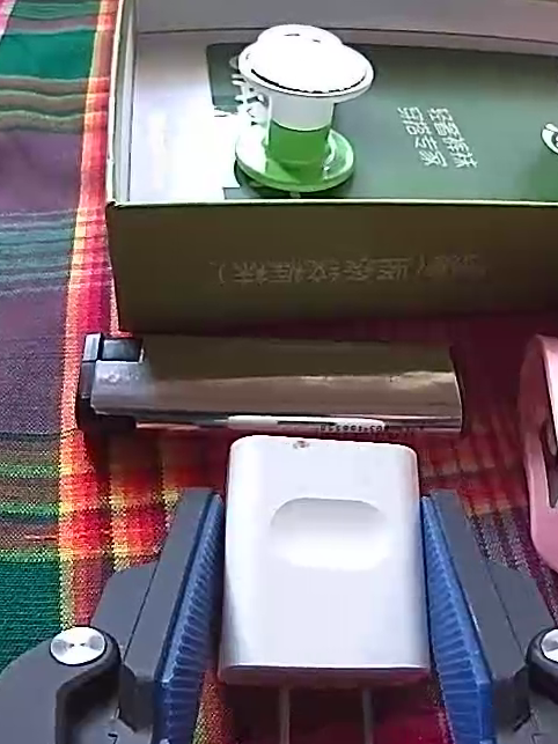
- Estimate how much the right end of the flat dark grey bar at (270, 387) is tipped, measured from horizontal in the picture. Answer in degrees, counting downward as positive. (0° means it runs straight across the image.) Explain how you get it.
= Ends: right (462, 387); left (79, 384)
Result: 0
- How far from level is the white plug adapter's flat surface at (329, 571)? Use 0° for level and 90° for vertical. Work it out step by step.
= Normal (right, down, forward): [0.06, -0.53, -0.85]
Up: [0.07, -0.59, -0.81]
Result: 4°
